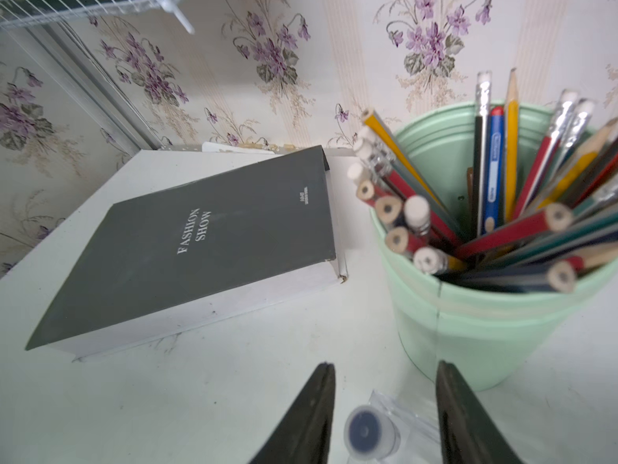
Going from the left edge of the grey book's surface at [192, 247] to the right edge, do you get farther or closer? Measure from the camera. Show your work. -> Normal (right, down, forward): [-0.34, -0.60, -0.73]
Result: closer
